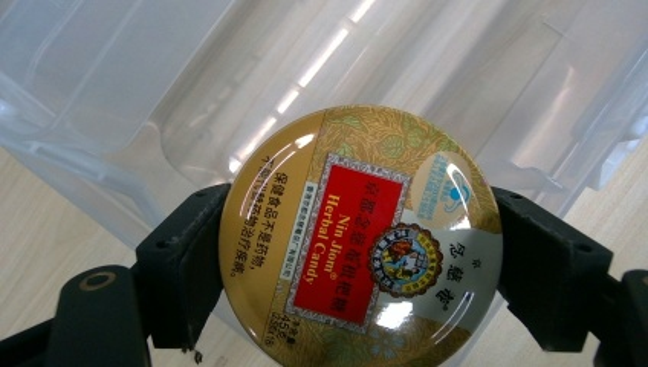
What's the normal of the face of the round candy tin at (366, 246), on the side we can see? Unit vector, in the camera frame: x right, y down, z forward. x=-0.03, y=0.02, z=-1.00
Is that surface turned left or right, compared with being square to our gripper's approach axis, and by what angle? 2 degrees left
